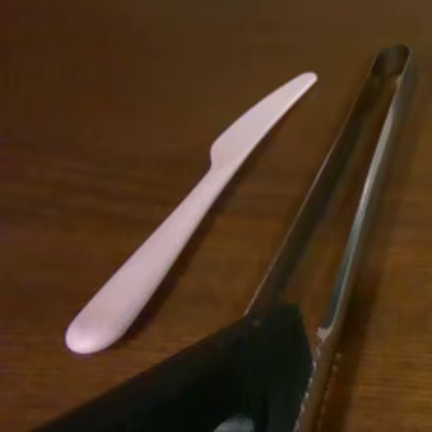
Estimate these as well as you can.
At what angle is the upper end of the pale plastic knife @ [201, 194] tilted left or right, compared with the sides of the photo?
37° right.
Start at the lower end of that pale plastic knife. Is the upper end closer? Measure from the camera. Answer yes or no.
No.
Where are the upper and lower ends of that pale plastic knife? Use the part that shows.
[300, 65] and [80, 353]
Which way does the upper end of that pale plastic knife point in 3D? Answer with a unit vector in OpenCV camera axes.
(0.45, -0.76, 0.48)
